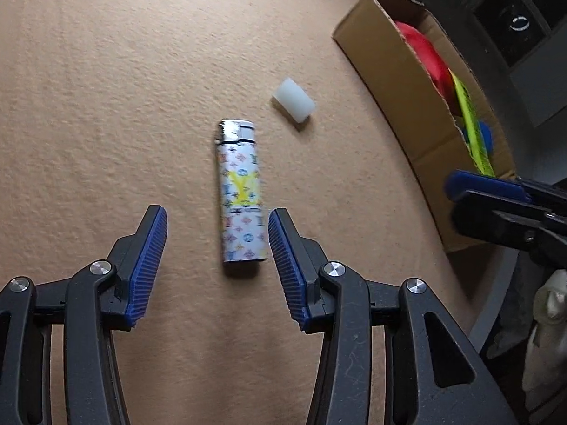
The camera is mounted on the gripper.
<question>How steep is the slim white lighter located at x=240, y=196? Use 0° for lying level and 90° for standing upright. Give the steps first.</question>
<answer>Ends: upper x=233, y=118; lower x=246, y=273
Axis, lower to upper (right, down, forward): (-0.13, -0.98, 0.17)
Up: (0.49, -0.21, -0.85)
Result: 0 degrees</answer>
